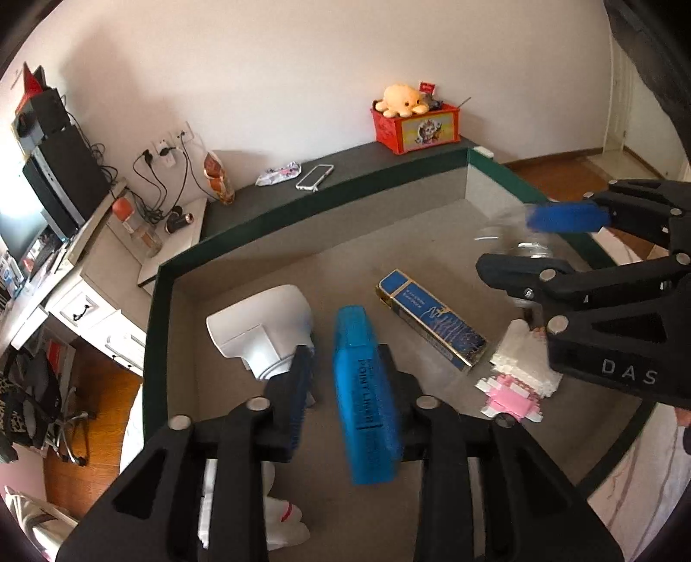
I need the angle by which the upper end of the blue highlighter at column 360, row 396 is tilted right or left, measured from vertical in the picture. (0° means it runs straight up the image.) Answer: Left by 7°.
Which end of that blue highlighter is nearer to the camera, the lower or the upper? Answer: Lower.
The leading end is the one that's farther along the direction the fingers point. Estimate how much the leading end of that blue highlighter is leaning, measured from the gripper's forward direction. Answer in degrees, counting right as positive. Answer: -6
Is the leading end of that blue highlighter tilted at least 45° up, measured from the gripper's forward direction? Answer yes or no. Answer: No.
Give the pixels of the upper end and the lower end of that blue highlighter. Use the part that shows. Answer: column 348, row 306 and column 371, row 484
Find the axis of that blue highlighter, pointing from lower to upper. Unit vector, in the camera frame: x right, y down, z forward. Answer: (-0.11, -0.77, 0.63)
